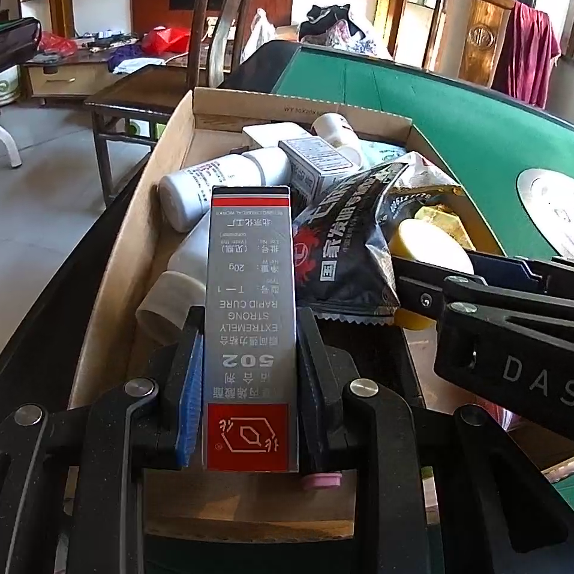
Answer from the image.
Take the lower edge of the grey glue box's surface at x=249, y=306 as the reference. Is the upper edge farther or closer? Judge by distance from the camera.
farther
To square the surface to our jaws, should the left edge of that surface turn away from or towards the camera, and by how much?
0 deg
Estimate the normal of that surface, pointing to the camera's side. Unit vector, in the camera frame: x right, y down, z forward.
[0.11, -0.35, -0.93]
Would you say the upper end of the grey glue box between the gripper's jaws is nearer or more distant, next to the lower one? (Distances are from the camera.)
more distant
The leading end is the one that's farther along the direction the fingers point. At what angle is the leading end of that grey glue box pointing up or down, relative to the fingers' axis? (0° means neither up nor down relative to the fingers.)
47 deg up
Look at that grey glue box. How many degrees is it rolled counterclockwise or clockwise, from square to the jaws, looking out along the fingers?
0 deg
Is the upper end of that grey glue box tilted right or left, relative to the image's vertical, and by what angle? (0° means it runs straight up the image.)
0 deg
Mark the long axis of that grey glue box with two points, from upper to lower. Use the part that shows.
x=248, y=186 and x=250, y=473
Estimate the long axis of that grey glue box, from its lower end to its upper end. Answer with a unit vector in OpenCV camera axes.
[-0.05, -0.94, 0.33]
